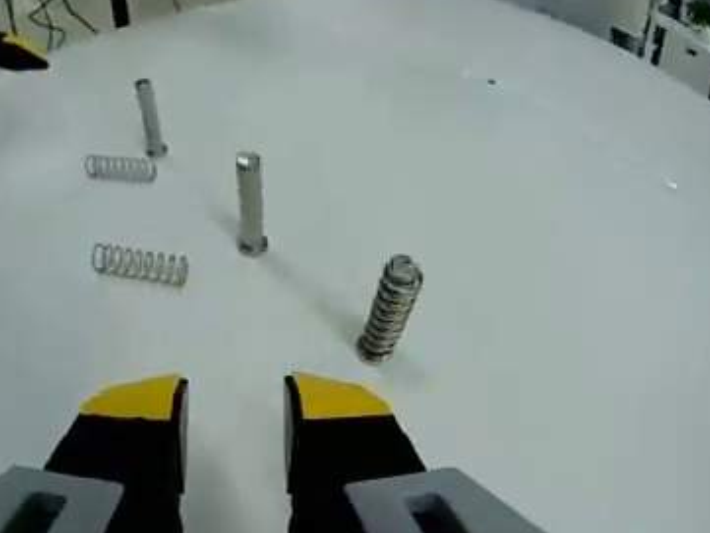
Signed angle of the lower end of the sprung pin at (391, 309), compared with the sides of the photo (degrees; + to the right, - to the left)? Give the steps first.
Ends: lower (368, 361); upper (411, 256)
Result: -22
